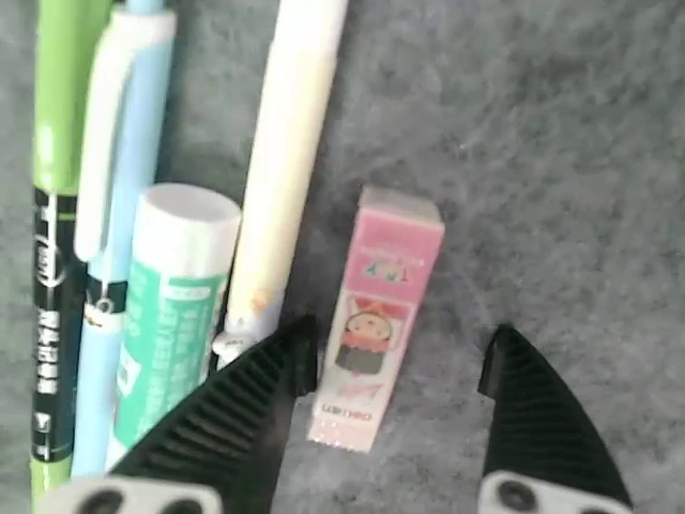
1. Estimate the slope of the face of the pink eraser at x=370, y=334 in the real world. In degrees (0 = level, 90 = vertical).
2 deg
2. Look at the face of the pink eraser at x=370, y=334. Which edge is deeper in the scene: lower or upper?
The lower edge
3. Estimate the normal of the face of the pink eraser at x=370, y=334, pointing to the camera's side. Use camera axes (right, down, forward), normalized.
x=-0.06, y=0.40, z=-0.92
